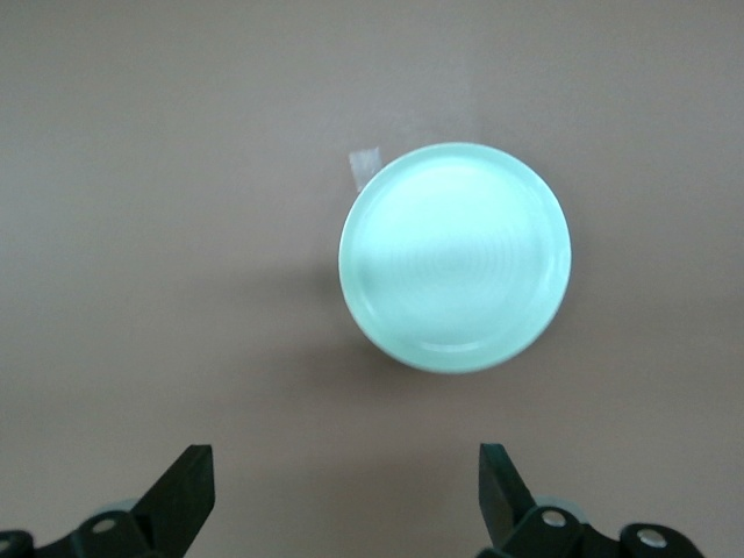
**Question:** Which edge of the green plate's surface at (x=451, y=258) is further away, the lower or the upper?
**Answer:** the lower edge

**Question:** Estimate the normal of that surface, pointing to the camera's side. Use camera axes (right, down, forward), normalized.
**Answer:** (-0.05, 0.19, -0.98)

